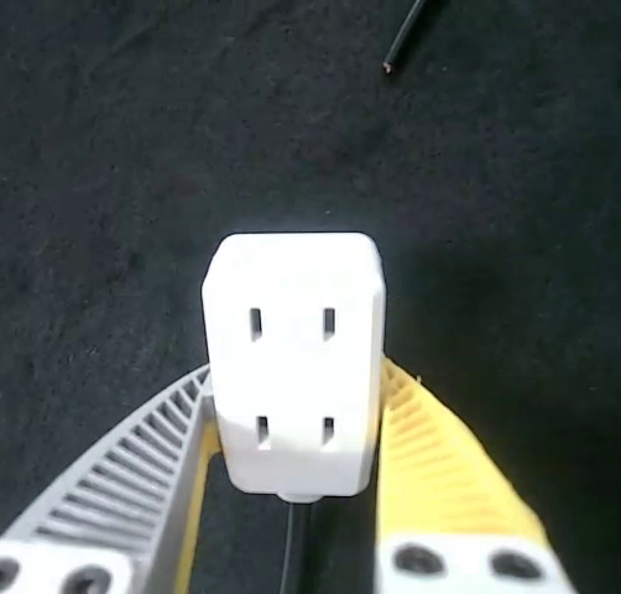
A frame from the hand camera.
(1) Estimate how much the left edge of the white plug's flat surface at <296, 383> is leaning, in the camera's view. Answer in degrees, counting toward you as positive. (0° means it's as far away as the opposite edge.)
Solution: -5
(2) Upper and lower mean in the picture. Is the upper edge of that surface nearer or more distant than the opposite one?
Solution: nearer
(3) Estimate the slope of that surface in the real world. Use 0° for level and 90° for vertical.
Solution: 25 deg
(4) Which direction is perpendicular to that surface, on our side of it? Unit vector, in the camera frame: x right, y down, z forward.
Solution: (-0.05, 0.43, -0.90)
